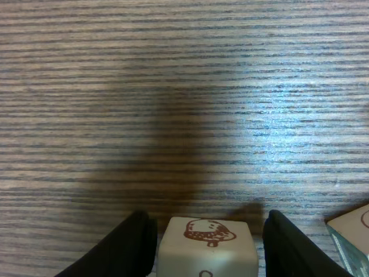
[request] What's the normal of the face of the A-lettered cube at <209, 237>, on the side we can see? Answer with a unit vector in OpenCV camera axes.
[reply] (0.06, -0.99, -0.10)
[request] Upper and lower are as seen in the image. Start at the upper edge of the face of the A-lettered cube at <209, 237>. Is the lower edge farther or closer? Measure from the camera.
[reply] closer
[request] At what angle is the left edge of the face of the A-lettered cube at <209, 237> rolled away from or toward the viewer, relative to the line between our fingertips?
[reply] toward by 3°
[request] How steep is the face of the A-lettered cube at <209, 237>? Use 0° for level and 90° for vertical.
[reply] 86°
